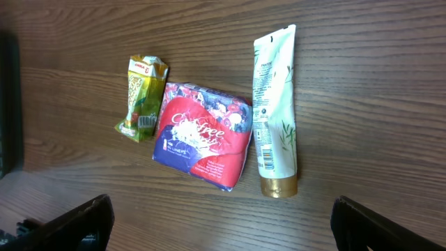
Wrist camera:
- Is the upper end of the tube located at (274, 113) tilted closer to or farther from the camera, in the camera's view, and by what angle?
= 3 deg farther.
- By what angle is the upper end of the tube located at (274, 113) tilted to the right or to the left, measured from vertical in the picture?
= 3 deg left.
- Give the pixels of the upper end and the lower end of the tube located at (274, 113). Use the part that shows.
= (269, 28) and (278, 197)
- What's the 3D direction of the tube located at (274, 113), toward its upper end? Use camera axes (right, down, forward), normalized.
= [-0.05, -1.00, 0.01]
